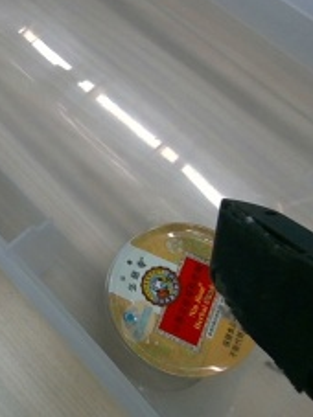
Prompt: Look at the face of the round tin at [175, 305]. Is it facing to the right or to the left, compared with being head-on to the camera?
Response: right

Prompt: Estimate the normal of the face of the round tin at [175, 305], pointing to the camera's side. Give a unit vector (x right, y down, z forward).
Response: (0.19, -0.28, -0.94)

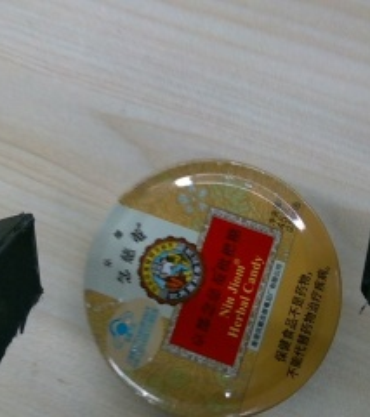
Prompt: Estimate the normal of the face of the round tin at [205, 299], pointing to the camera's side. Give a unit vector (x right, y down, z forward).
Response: (0.04, -0.14, -0.99)

